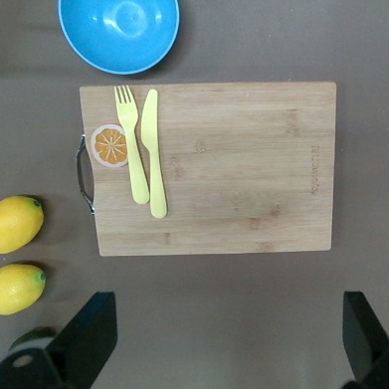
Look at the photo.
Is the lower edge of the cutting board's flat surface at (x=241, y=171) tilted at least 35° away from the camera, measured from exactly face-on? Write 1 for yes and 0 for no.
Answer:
0
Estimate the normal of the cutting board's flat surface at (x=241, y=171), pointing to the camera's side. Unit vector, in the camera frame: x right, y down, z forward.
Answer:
[-0.12, 0.33, -0.94]
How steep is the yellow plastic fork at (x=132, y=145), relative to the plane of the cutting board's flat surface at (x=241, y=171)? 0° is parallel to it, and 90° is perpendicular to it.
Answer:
0°
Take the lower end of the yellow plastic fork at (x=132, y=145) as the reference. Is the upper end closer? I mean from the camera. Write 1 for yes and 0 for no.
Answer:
1
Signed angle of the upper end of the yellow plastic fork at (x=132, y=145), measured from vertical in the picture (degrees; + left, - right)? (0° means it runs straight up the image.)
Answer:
9
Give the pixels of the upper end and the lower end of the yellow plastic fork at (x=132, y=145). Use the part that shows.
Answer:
(x=123, y=86) and (x=142, y=204)
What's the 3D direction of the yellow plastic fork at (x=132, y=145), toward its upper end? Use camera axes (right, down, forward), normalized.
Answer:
[-0.13, -0.94, -0.31]
